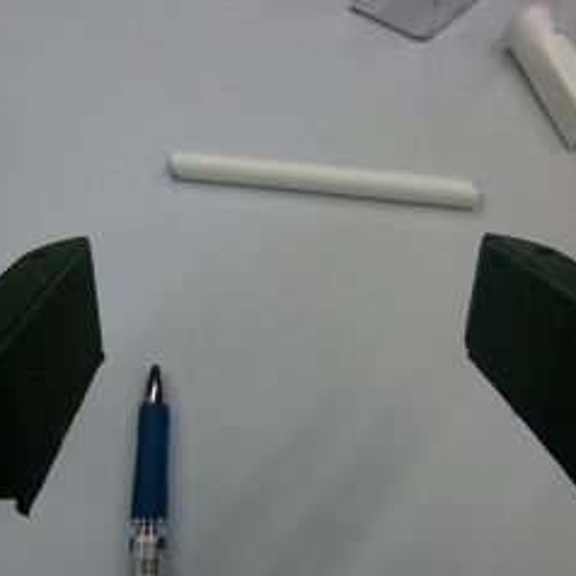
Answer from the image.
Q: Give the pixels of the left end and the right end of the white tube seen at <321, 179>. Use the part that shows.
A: <170, 164> and <483, 196>
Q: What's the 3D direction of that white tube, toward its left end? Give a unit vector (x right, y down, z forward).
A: (-0.99, -0.12, 0.03)
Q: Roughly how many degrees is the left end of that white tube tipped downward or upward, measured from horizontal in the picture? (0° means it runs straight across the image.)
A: 6 deg upward
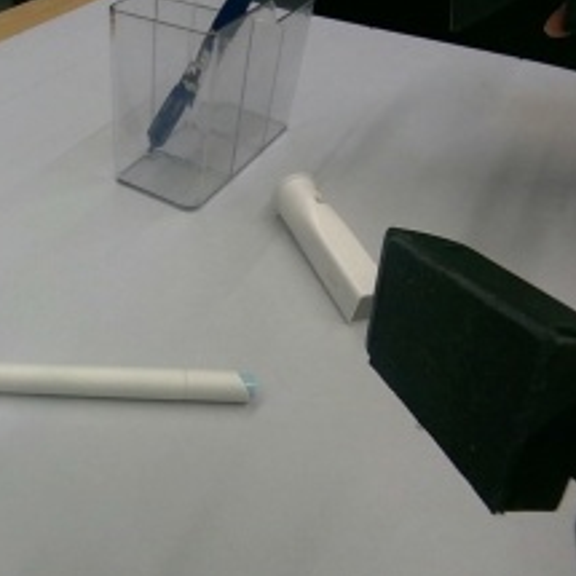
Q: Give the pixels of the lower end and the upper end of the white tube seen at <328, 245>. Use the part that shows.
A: <373, 313> and <284, 180>
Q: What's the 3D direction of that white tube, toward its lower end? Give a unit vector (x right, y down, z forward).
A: (0.40, 0.73, -0.56)
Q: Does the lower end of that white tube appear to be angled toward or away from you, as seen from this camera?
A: toward me
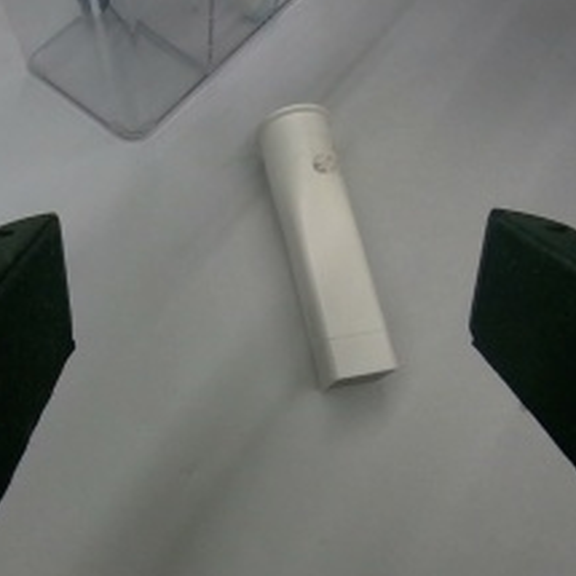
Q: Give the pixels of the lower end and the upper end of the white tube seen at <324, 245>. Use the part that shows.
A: <361, 381> and <286, 108>
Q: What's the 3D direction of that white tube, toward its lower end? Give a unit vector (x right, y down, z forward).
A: (0.23, 0.94, -0.27)
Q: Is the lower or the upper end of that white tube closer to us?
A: the lower end
